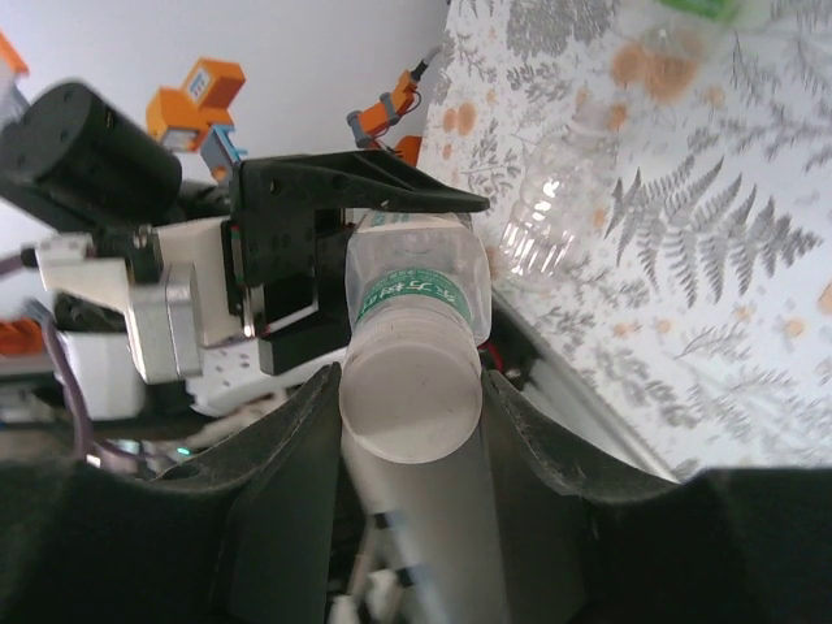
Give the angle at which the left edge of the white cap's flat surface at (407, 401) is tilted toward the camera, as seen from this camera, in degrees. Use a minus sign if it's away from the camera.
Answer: 1
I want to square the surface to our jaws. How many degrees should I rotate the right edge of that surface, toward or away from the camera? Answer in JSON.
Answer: {"turn": "toward", "degrees": 2}
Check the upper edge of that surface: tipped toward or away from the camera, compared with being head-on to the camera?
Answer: toward
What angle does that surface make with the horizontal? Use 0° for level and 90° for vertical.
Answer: 66°
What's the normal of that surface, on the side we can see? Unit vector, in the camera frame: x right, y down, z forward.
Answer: (0.02, 0.38, -0.92)
